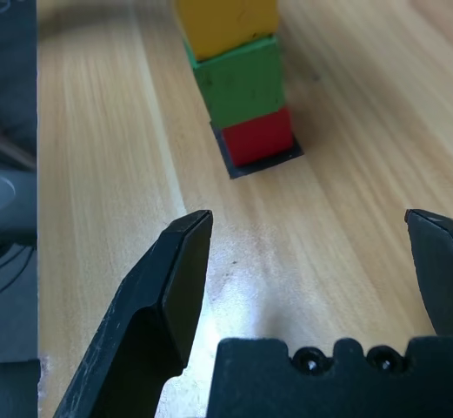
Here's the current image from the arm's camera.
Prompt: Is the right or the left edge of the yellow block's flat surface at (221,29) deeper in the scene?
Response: the right edge

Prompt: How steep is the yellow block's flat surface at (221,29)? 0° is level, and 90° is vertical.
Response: 88°

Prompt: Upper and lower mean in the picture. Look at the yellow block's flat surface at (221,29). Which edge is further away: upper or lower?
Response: the lower edge

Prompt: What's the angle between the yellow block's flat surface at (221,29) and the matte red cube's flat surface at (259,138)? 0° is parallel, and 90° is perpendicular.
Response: 2°

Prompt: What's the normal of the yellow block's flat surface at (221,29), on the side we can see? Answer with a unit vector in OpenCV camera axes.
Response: (0.27, 0.80, -0.54)

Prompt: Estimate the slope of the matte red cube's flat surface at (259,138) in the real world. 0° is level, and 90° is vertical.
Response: 90°

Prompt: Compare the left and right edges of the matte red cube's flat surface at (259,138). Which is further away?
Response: the right edge

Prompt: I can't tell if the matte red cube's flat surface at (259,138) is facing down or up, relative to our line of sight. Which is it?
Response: down

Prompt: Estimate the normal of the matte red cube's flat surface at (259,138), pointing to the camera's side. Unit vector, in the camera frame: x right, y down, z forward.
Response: (0.25, 0.82, -0.52)

